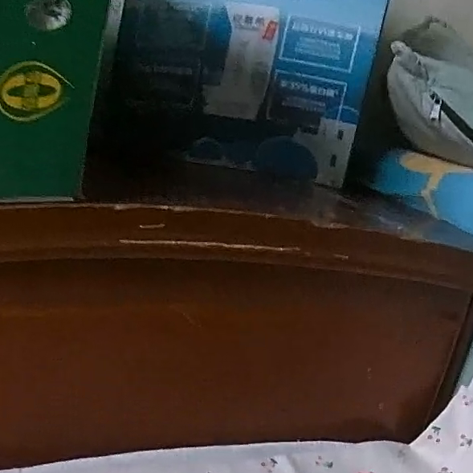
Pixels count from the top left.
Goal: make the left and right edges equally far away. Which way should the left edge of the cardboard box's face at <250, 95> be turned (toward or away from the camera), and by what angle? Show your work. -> Normal (right, down, forward): x=-0.11, y=0.18, z=-0.98
Result: Turn it toward the camera by 5°.
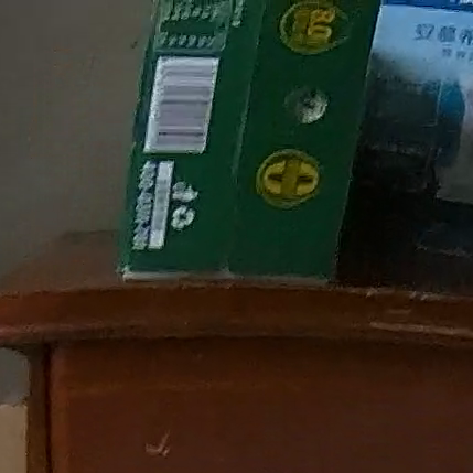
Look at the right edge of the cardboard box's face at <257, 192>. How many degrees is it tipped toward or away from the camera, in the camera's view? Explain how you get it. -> Normal (right, down, forward): x=0.00, y=0.08, z=-1.00
Result: Away from the camera by 1°.
